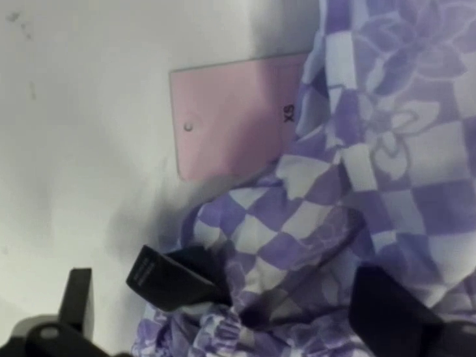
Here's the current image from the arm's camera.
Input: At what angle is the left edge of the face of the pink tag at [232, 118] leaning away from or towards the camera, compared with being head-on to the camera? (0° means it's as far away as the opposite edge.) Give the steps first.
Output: Normal (right, down, forward): x=0.16, y=0.31, z=-0.94
Result: Towards the camera by 9 degrees.
